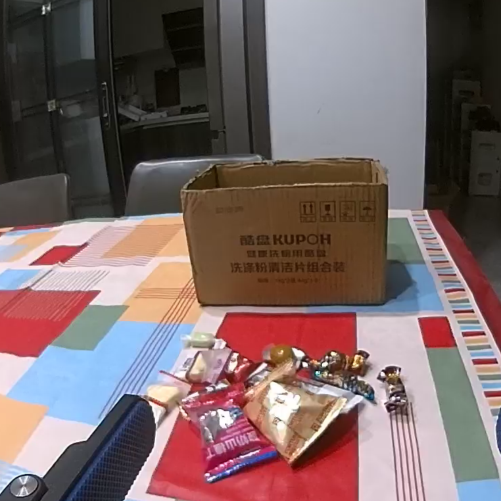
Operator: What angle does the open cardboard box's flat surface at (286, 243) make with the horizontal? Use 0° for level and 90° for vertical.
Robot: 89 deg
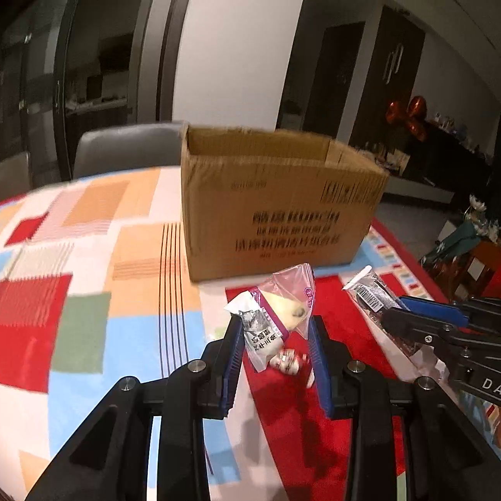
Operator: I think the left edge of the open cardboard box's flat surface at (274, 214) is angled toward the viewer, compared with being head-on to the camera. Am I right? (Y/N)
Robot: Y
